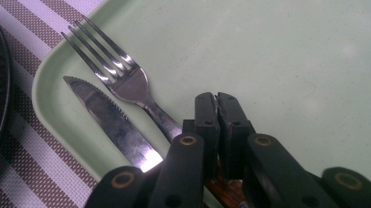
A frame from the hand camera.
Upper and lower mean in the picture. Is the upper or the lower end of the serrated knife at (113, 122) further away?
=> Upper
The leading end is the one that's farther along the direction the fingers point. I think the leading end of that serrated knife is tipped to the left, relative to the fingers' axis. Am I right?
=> Yes
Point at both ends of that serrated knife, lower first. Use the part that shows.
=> (153, 168) and (71, 72)
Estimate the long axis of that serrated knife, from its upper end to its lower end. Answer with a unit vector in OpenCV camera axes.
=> (0.69, 0.68, -0.26)
